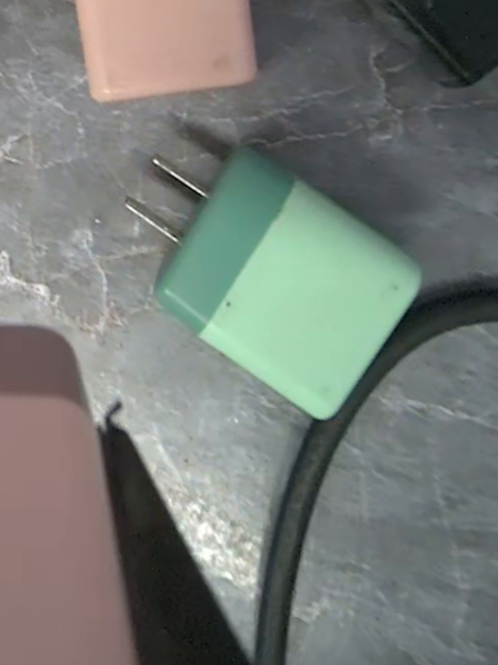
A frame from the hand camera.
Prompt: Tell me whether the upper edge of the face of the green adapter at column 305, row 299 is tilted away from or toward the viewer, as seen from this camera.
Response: toward the viewer

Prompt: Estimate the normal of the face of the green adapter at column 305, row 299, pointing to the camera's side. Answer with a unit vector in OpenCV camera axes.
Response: (0.06, 0.31, -0.95)

